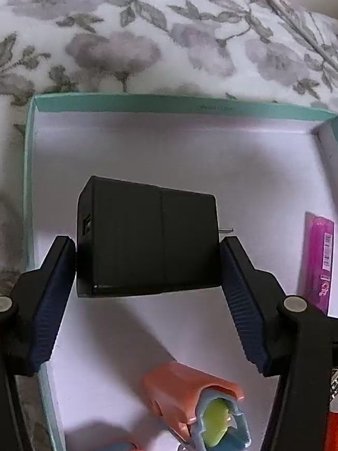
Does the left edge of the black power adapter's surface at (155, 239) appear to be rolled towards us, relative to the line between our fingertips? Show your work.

Normal (right, down, forward): (0.43, -0.23, -0.87)
Line between the fingertips: (1.00, 0.00, 0.09)
Result: Yes

